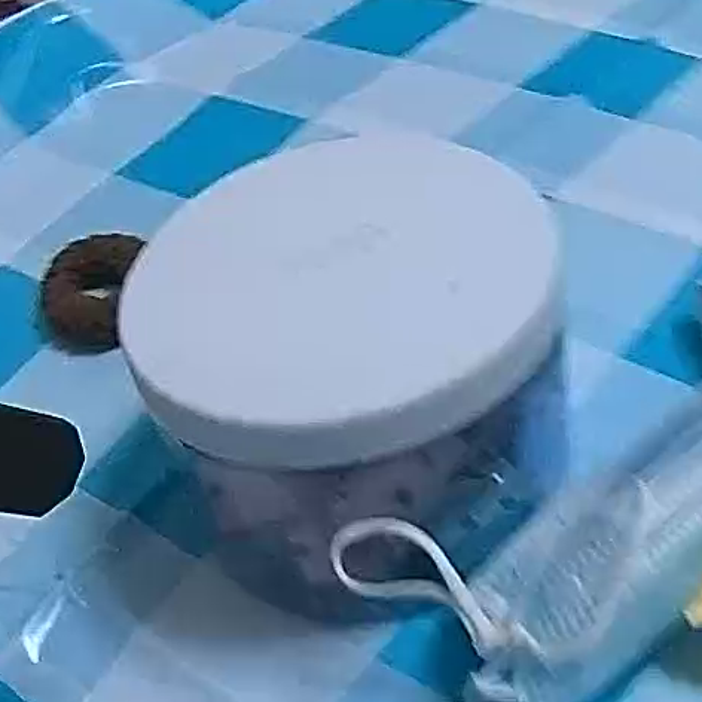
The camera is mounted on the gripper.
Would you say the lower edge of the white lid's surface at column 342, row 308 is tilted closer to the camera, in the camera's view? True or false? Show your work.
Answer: Normal (right, down, forward): [-0.17, -0.71, -0.68]
Result: True.
